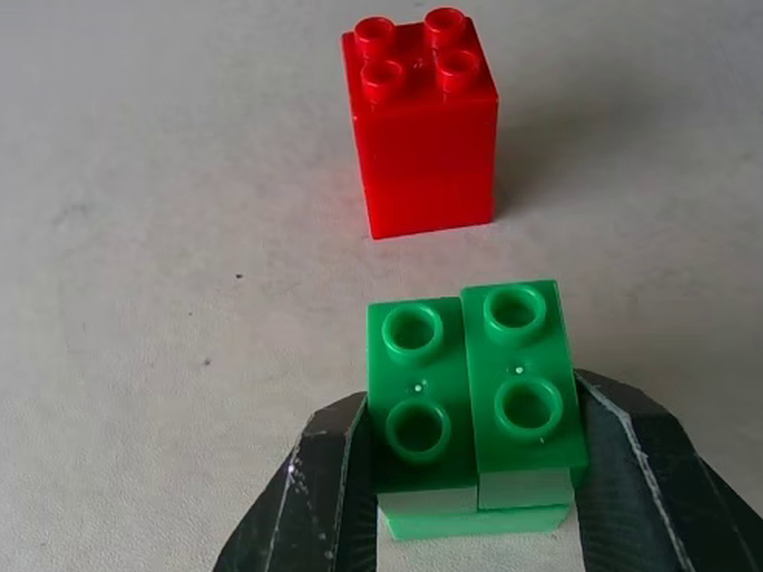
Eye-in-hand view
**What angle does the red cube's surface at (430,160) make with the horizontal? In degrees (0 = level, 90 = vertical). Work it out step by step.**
Normal (right, down, forward): x=0.07, y=0.77, z=-0.63
Up: x=-0.13, y=-0.60, z=-0.79
Result: 89 degrees

